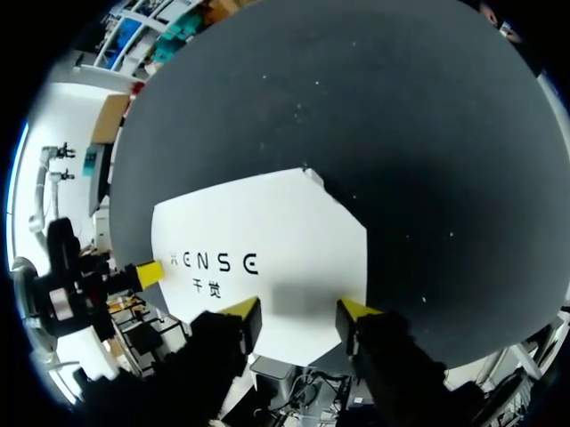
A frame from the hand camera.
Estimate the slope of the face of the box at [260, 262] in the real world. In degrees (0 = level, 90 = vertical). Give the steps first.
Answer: Normal (right, down, forward): x=-0.40, y=-0.01, z=-0.91
Up: x=-0.42, y=-0.02, z=-0.91
Result: 1°
